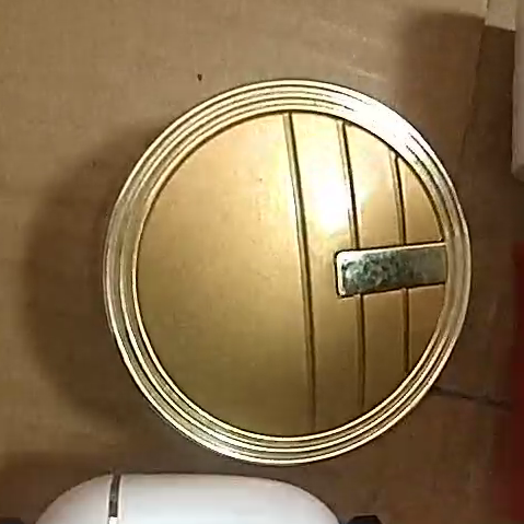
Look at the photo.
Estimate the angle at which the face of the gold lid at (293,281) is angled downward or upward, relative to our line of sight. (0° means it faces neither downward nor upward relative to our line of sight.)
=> down by 7 degrees
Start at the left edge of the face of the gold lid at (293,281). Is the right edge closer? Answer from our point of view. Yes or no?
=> no
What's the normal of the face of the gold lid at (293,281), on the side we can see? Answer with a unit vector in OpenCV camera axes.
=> [0.24, 0.08, -0.97]
